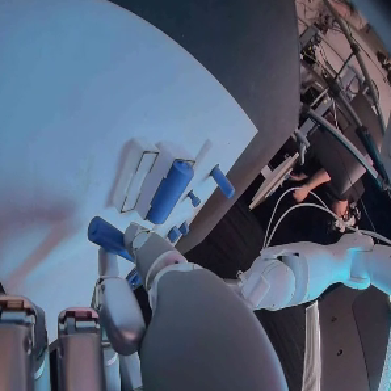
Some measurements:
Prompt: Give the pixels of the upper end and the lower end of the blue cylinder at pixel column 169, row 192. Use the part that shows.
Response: column 187, row 162 and column 152, row 222

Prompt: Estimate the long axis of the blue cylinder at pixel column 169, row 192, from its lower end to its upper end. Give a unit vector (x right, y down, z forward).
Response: [0.59, -0.67, -0.45]

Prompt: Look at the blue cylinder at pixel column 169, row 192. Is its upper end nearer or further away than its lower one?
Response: Nearer

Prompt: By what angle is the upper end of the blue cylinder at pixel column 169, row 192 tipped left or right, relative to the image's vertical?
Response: 31 deg right

